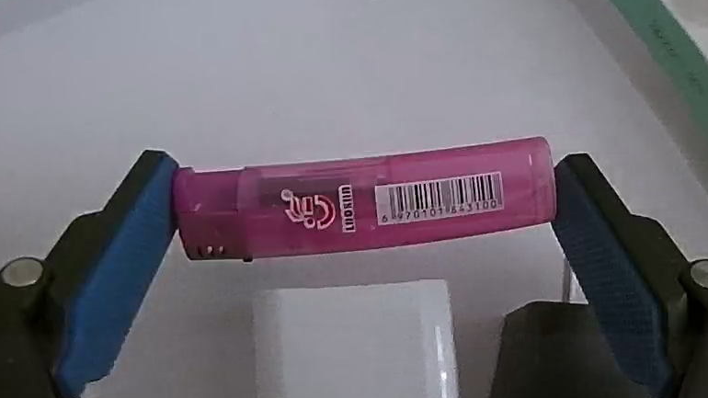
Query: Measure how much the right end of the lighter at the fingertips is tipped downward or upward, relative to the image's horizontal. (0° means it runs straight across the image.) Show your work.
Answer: Ends: right (x=556, y=179); left (x=173, y=219)
Result: 6° upward
